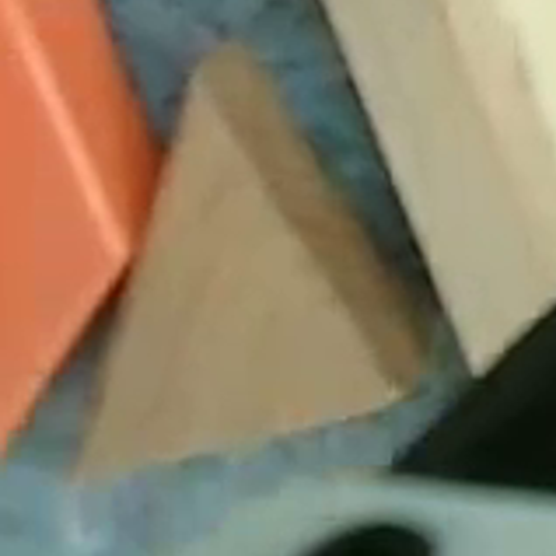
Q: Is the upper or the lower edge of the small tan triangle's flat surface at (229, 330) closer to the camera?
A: the upper edge
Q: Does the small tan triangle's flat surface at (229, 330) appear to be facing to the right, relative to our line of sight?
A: no
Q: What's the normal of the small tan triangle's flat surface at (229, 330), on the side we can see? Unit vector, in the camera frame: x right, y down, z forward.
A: x=-0.38, y=0.59, z=-0.71
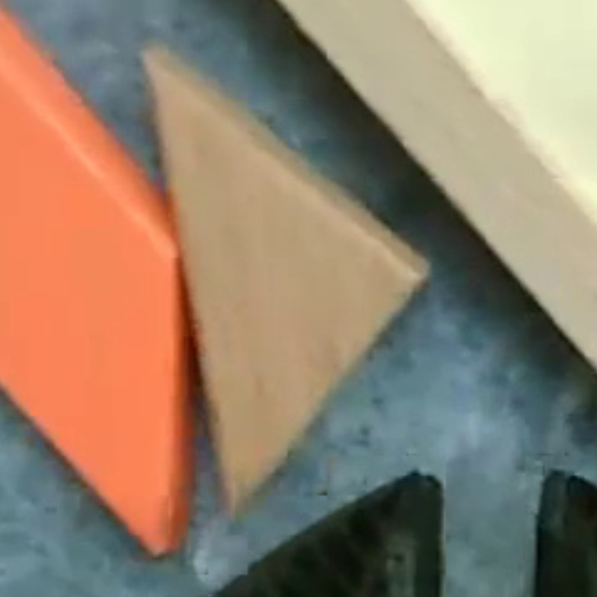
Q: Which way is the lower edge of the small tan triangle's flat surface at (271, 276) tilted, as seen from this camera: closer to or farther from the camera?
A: farther from the camera
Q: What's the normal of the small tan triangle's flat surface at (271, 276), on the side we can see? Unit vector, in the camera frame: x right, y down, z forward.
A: x=-0.23, y=0.21, z=-0.95
